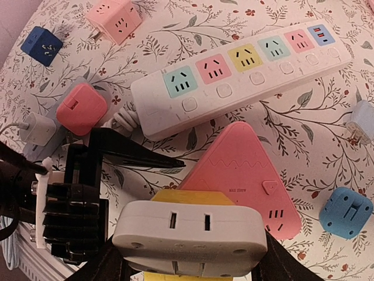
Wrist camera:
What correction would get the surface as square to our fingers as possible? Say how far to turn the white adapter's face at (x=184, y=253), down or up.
turn it up by 8°
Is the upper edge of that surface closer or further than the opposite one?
closer
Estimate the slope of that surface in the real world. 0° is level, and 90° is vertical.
43°
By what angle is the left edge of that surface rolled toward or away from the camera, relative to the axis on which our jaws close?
away from the camera by 4°
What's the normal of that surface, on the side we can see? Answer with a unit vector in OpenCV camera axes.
[-0.07, 0.55, -0.83]
